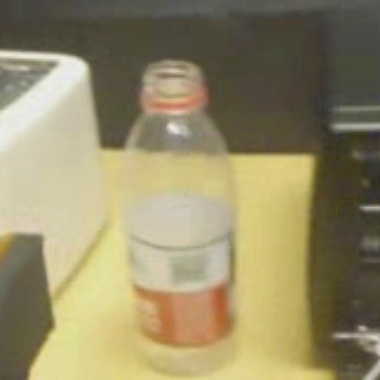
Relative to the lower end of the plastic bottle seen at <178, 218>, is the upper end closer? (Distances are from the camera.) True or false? true
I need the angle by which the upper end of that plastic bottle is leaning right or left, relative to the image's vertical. 2 degrees left
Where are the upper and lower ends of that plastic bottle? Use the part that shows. <172, 61> and <185, 374>
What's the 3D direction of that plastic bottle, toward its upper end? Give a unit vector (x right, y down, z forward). [-0.03, -0.90, -0.44]
